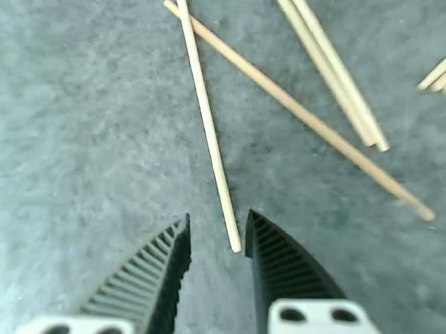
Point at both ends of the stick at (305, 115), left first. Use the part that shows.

(188, 20) and (433, 219)

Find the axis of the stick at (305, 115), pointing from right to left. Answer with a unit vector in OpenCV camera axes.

[-0.76, -0.65, 0.09]

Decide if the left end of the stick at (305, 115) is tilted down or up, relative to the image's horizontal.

up

